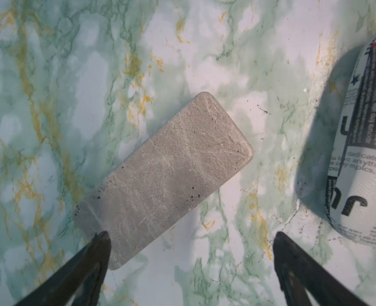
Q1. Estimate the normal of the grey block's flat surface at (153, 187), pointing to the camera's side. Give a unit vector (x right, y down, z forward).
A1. [-0.08, 0.07, -0.99]

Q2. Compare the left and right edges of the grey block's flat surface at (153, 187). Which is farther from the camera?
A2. Left.

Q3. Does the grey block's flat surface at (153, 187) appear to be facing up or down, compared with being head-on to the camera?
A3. Down.

